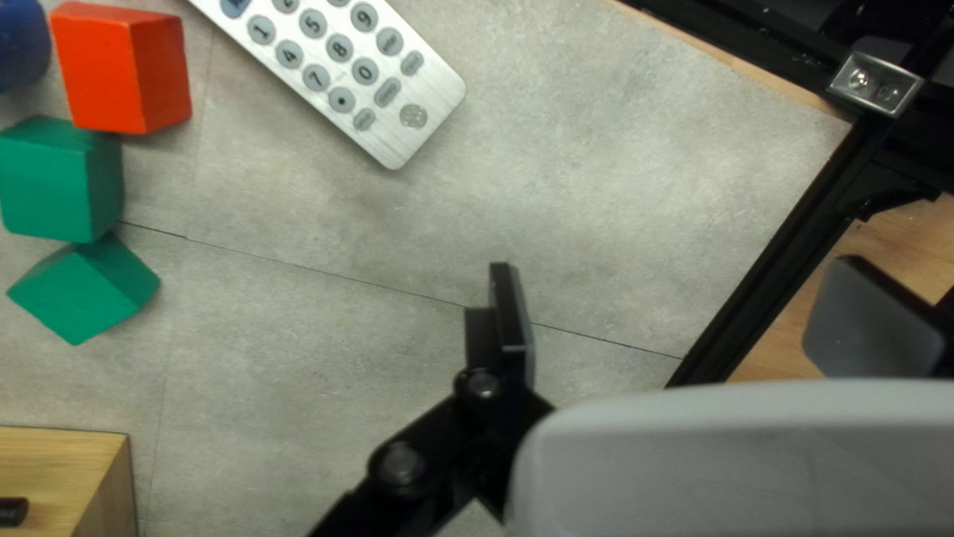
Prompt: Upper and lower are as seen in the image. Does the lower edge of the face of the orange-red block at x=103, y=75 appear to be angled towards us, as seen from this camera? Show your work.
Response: Normal (right, down, forward): x=0.14, y=0.52, z=-0.84
Result: no

